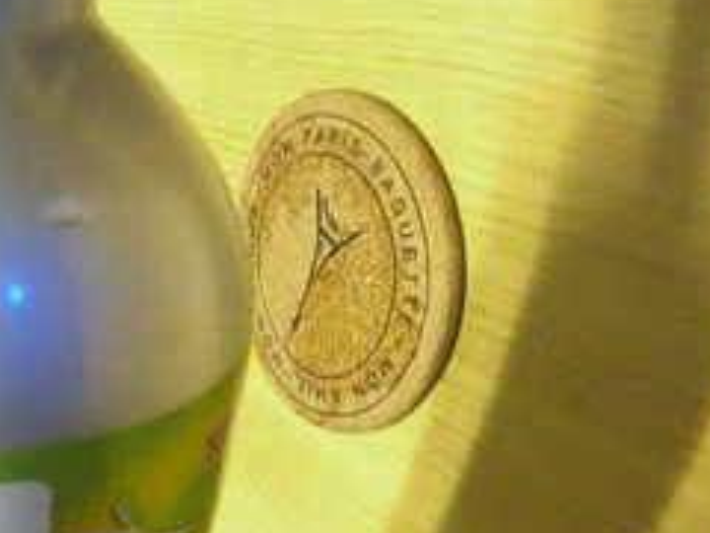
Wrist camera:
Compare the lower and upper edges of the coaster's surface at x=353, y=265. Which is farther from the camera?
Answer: lower
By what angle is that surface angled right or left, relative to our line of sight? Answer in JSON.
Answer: {"direction": "left", "degrees": 53}
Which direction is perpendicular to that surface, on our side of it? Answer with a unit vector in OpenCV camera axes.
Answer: (-0.79, 0.10, -0.61)
